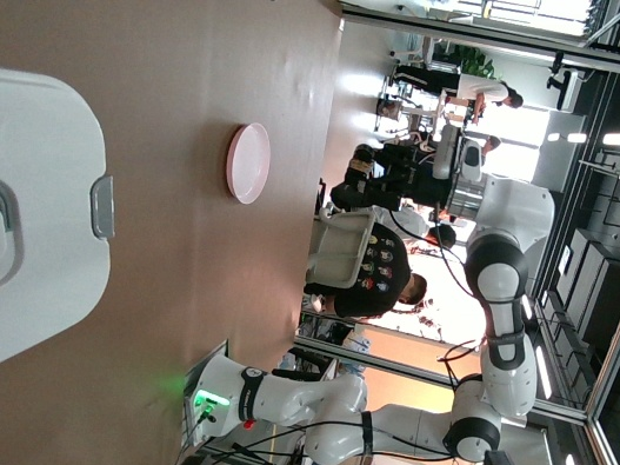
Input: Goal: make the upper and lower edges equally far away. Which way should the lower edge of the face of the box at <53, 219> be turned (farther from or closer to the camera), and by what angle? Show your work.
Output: Normal (right, down, forward): x=0.93, y=0.19, z=-0.30
Result: Turn it 13° closer to the camera
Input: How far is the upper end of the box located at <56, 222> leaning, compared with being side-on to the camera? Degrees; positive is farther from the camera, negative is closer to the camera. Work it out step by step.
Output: Ends: upper <62, 79>; lower <50, 358>
Axis, lower to upper (right, down, forward): x=0.16, y=-0.98, z=-0.12
Result: -10
